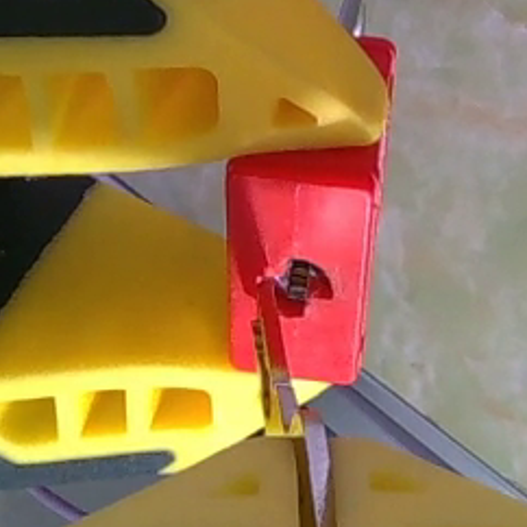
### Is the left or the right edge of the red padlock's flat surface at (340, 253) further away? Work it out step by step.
Normal (right, down, forward): (-0.22, 0.63, -0.75)
Result: left

